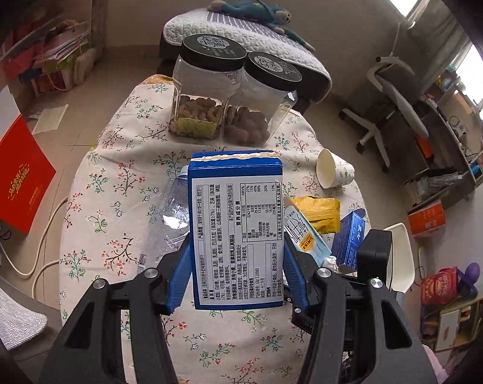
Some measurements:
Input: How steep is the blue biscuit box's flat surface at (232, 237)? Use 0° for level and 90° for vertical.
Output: 28°
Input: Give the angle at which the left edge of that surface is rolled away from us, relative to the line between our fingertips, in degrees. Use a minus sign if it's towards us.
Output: -1
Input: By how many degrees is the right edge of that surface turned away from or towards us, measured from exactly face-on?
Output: 0°
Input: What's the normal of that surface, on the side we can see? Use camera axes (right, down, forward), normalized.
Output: (0.05, -0.07, -1.00)
